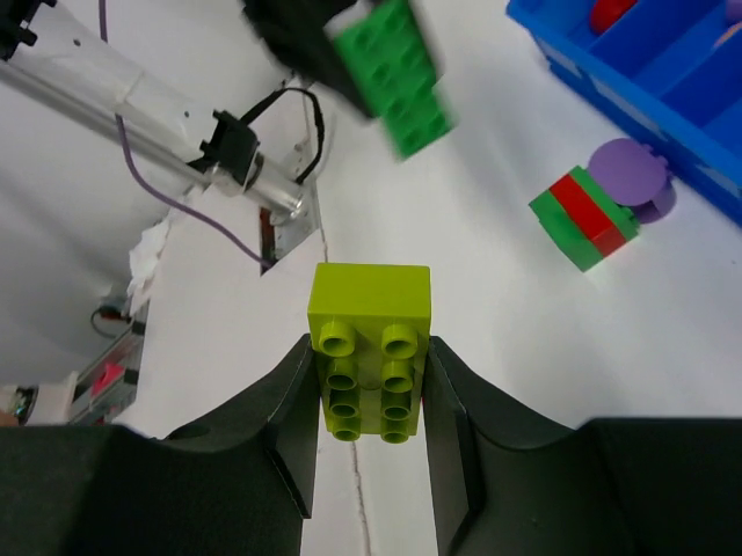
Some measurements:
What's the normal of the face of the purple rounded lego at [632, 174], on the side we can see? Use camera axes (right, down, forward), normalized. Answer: x=-0.66, y=-0.36, z=-0.66
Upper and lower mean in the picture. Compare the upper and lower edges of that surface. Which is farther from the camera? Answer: upper
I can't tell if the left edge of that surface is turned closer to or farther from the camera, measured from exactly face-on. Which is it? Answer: farther
